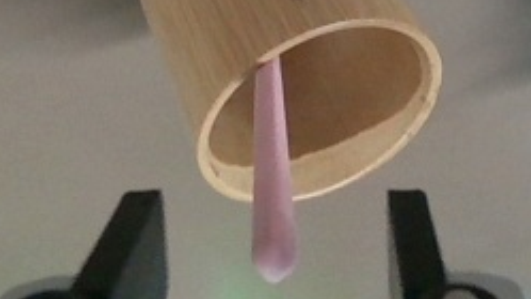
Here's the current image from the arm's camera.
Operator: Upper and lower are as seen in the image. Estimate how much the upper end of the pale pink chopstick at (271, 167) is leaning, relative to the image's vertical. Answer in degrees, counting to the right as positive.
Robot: -2
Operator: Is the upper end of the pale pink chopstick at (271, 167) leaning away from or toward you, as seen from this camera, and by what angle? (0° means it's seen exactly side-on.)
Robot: 62 deg away
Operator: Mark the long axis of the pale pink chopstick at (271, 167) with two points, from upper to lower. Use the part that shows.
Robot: (267, 59) and (276, 282)
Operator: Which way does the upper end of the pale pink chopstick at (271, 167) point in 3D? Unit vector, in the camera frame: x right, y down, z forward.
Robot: (-0.02, -0.48, 0.88)
